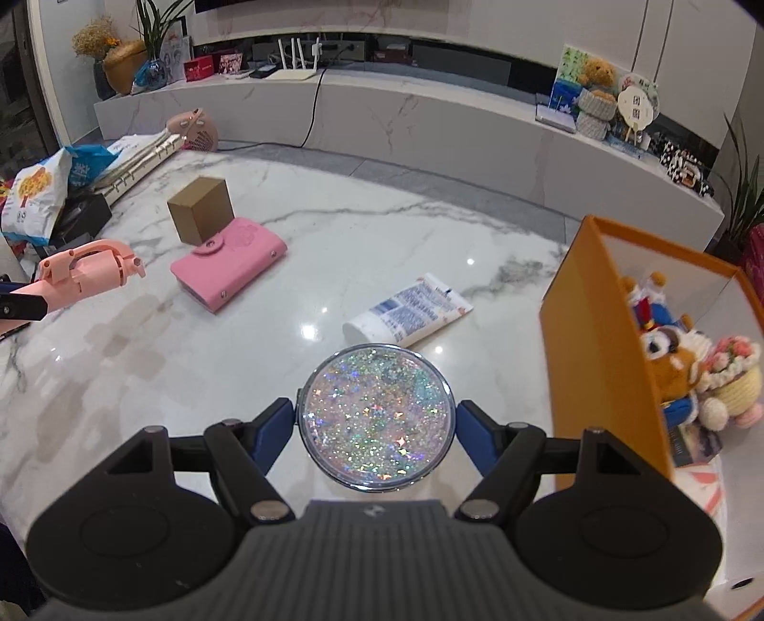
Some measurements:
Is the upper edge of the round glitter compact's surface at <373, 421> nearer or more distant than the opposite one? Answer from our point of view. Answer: More distant
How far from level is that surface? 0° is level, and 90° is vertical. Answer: 4 degrees
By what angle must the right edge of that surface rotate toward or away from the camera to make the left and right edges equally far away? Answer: Turn it 1 degree toward the camera
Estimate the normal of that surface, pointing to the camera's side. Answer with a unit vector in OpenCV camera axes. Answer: x=0.04, y=-0.60, z=-0.80
